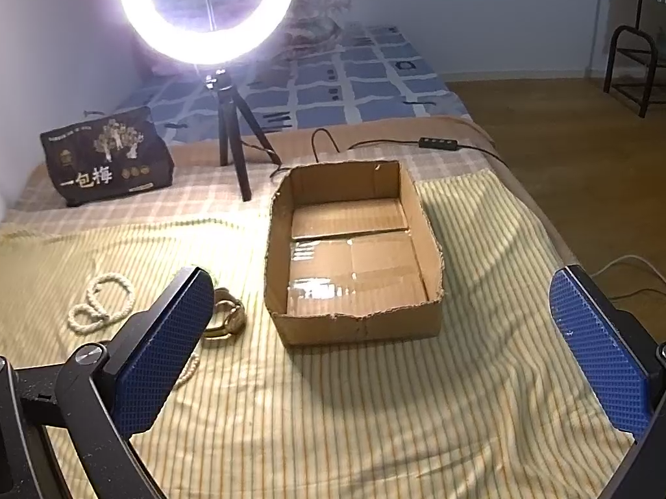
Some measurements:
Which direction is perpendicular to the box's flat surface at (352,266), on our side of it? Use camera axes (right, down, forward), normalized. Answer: [-0.10, -0.73, -0.68]
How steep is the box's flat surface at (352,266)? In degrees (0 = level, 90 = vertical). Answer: 0 degrees.
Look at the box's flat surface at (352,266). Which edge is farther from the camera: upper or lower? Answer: The upper edge.
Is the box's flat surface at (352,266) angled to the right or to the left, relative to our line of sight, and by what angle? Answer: To the left by 6 degrees.
